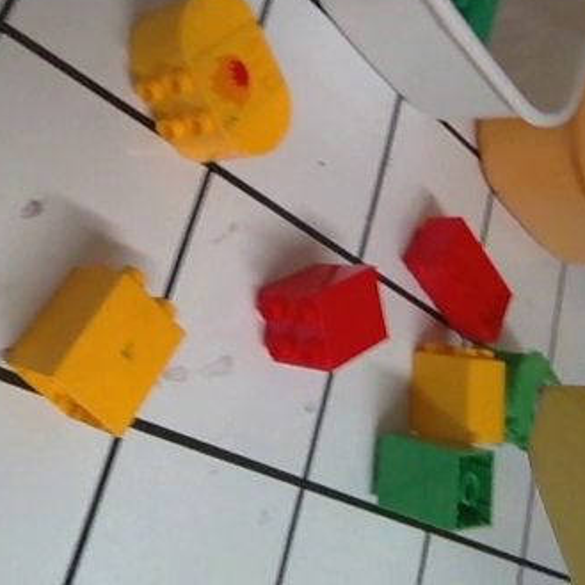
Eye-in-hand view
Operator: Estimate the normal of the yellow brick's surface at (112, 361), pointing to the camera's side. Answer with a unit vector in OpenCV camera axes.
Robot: x=0.73, y=0.04, z=-0.69
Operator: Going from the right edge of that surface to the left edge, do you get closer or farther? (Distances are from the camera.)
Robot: Closer.
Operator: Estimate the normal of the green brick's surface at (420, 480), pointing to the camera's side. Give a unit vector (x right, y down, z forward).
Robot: x=-0.70, y=-0.15, z=-0.70
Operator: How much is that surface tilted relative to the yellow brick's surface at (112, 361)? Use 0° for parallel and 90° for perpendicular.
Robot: 88°.
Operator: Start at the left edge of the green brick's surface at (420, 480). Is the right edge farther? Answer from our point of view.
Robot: No.
